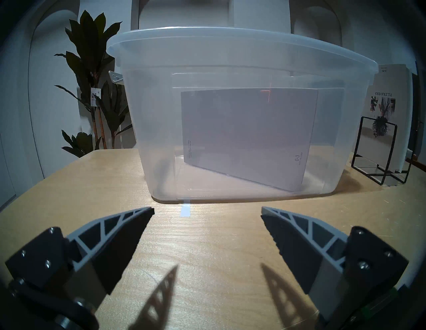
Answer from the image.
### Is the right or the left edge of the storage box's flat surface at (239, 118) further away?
The right edge

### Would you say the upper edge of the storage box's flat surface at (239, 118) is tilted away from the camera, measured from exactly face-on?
Nope

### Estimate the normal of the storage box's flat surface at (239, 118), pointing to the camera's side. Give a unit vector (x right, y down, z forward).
(0.08, 0.47, -0.88)

